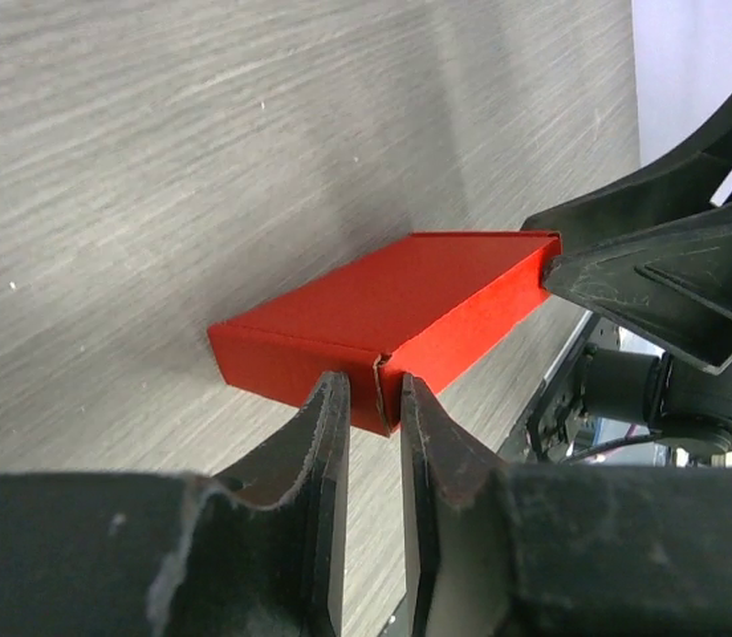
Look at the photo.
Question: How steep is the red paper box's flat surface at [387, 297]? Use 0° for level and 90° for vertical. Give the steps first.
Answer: Normal (right, down, forward): [-0.18, -0.92, -0.35]
Up: [0.74, 0.10, -0.67]
Result: 89 degrees

